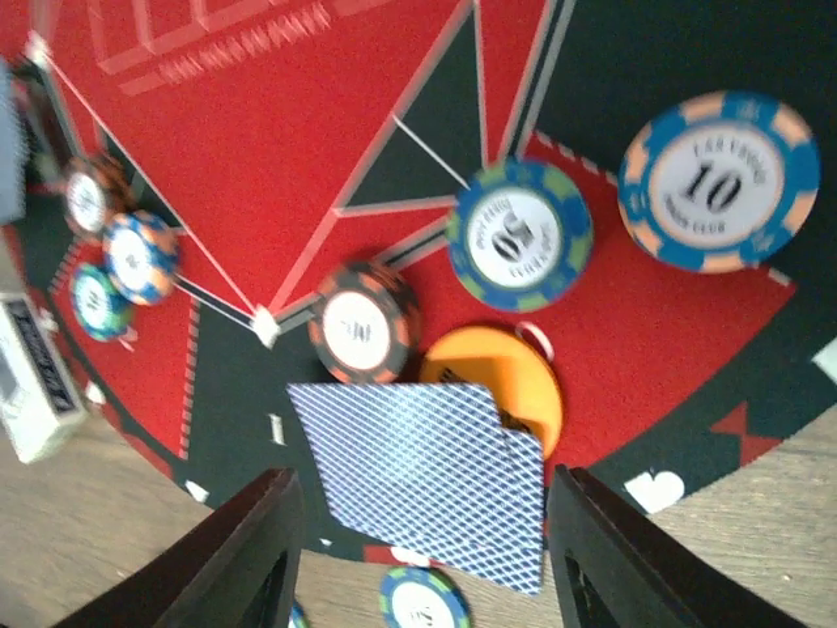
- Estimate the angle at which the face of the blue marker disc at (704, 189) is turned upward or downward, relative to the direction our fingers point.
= 13 degrees up.
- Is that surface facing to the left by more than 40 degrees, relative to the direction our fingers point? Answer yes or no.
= No.
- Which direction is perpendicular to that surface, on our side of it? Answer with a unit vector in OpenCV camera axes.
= [-0.48, 0.18, -0.86]
